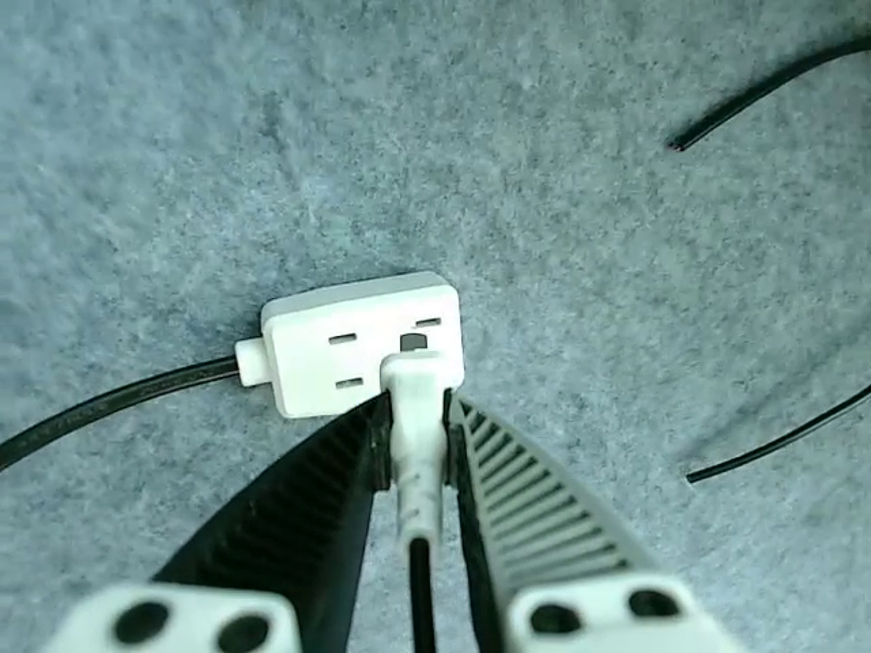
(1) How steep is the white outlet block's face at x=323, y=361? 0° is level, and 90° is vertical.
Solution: 4 degrees
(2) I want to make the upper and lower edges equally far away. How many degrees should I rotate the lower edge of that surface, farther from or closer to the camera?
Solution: turn it 23 degrees closer to the camera
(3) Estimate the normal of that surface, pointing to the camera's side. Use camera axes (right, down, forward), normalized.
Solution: [0.23, 0.34, -0.91]
